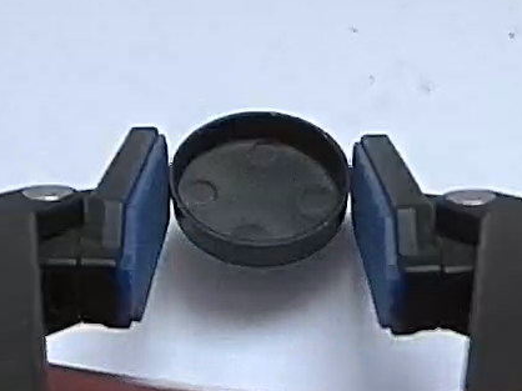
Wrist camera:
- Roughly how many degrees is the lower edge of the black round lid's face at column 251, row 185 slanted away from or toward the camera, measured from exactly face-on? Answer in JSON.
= {"direction": "away", "degrees": 7}
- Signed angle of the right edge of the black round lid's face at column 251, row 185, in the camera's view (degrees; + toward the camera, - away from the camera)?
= -1
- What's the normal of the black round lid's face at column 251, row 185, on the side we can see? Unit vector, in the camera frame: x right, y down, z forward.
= [0.02, 0.13, -0.99]
